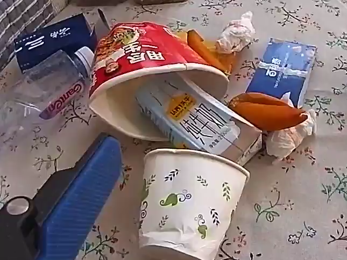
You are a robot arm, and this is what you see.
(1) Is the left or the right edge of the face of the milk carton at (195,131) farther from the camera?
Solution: the left edge
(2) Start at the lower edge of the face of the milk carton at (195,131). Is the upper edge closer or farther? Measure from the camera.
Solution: farther
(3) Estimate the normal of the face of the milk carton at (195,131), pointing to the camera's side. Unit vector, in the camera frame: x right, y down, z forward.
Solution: (-0.22, -0.46, -0.86)
